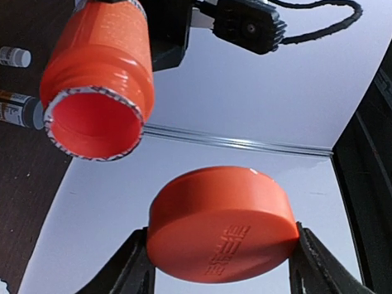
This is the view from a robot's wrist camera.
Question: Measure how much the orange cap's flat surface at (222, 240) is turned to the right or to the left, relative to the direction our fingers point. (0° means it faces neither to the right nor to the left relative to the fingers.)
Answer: Right by 4°.

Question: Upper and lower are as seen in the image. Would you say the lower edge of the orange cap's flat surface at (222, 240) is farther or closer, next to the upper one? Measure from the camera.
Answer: Farther.

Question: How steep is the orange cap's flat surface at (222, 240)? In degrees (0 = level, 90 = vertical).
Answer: 86°.

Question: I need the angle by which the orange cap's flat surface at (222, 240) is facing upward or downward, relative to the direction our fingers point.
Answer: Down by 1°.

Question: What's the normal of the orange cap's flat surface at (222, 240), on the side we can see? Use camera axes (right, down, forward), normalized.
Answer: (0.01, 0.57, -0.82)

